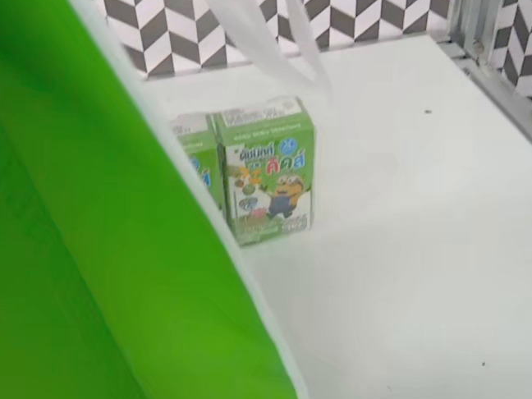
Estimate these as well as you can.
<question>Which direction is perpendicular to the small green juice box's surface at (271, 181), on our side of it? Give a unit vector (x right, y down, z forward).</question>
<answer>[0.46, 0.51, -0.73]</answer>
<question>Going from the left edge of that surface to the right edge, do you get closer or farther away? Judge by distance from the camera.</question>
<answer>farther away</answer>
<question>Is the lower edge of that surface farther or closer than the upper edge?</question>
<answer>farther</answer>
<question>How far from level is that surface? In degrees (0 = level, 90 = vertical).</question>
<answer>85°</answer>
